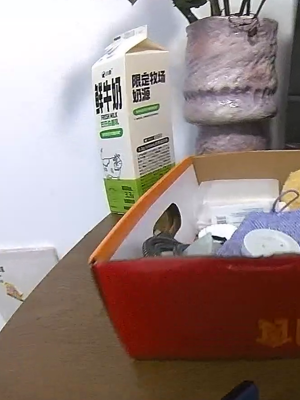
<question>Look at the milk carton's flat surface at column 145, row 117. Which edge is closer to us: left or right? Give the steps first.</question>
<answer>Normal (right, down, forward): (0.65, 0.10, -0.75)
Result: Left</answer>
